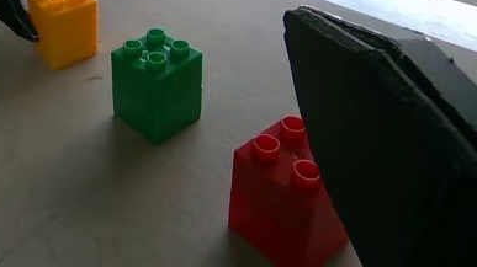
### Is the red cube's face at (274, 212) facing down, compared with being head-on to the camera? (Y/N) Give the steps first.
Normal (right, down, forward): x=-0.61, y=0.47, z=-0.63
Result: Y

